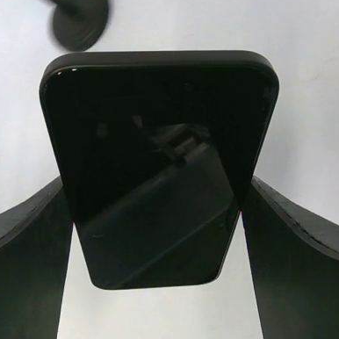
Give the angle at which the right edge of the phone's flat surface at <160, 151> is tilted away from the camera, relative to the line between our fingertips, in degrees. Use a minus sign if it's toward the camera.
5
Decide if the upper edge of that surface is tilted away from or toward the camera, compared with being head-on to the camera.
toward the camera
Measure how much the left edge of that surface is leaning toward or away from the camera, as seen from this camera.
6° toward the camera
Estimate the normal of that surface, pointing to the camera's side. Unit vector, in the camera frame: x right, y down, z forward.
(0.10, 0.70, -0.70)
